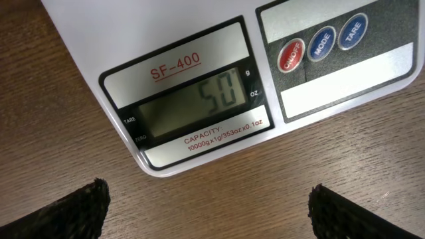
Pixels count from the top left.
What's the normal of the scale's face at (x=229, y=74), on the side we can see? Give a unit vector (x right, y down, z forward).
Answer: (0.08, 0.38, -0.92)
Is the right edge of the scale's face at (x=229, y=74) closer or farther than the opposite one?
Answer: Farther
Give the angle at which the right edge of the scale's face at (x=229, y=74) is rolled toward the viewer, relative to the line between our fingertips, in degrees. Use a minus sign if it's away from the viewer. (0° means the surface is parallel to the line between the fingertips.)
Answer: -5
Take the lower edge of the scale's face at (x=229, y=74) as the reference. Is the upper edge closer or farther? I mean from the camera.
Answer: Closer
